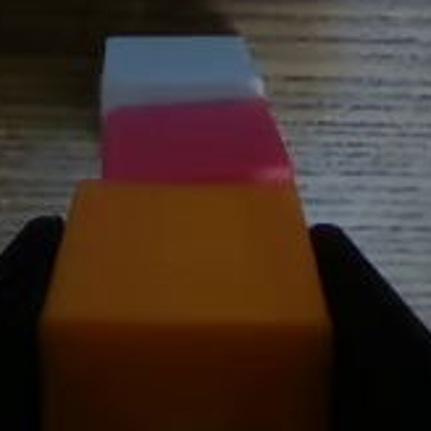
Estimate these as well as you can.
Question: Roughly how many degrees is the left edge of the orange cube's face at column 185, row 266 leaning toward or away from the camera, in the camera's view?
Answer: toward by 3 degrees

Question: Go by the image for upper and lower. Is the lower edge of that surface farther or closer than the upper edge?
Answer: closer

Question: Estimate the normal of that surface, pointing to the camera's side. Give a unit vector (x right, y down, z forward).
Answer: [0.04, -0.83, -0.56]

